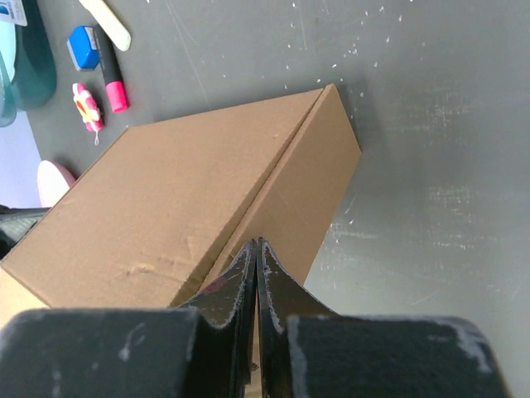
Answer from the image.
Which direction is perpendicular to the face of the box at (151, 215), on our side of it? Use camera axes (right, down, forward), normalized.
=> (-0.46, -0.65, -0.61)
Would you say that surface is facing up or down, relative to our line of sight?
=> up
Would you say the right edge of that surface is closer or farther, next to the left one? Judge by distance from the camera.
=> closer
